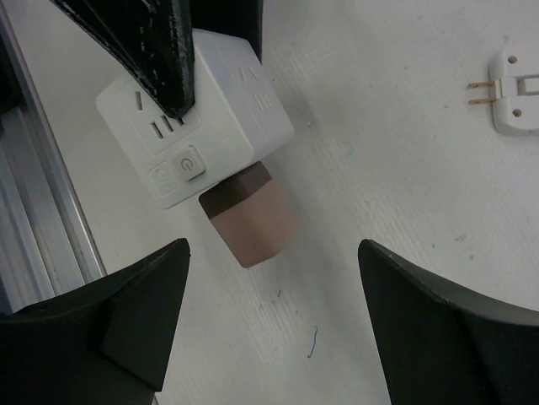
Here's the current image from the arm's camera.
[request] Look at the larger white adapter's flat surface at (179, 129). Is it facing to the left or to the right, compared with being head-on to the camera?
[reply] Left.
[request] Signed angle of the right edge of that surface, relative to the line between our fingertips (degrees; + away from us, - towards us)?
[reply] -16
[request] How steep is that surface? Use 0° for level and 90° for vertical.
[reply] 27°.
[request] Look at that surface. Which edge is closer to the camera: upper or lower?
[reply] Upper.
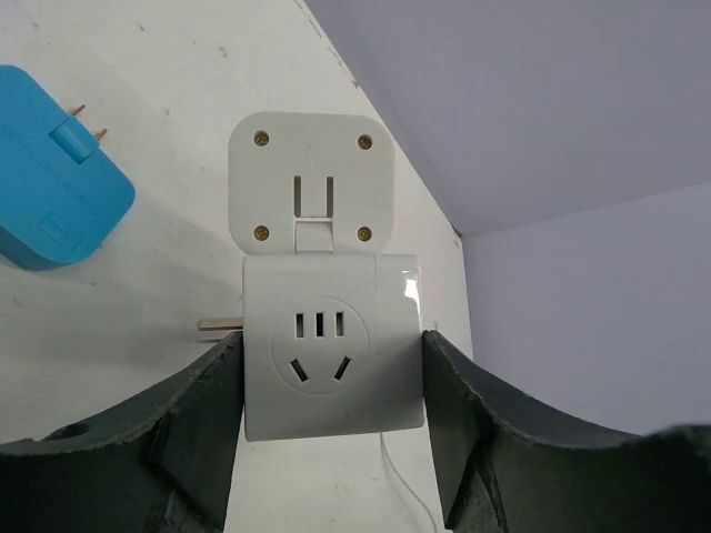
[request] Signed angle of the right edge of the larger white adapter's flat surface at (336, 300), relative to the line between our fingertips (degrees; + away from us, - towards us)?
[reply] 9
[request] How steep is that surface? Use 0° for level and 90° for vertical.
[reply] 54°.
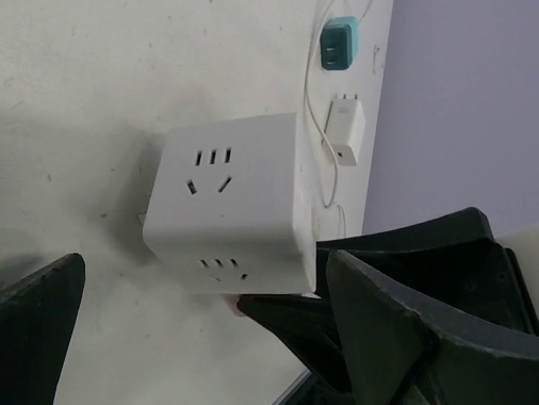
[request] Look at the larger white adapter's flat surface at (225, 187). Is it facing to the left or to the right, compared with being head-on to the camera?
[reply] Left.
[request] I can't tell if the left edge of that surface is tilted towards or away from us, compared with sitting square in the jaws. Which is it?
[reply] Away.
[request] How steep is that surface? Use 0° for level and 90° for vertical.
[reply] 85°.
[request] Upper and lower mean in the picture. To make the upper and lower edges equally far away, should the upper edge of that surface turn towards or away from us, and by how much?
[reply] Turn it towards us by 34°.
